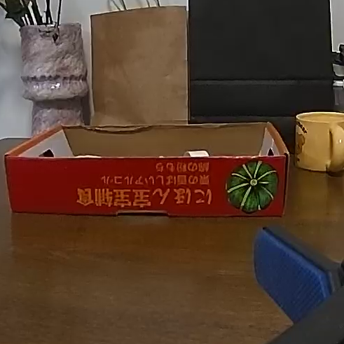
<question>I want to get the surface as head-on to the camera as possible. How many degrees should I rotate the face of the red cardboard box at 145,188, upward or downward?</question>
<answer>turn it up by 19°</answer>
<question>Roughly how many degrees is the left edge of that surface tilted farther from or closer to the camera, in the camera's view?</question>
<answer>farther by 8°</answer>
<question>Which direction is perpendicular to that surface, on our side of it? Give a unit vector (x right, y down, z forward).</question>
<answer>(-0.08, 0.29, -0.95)</answer>
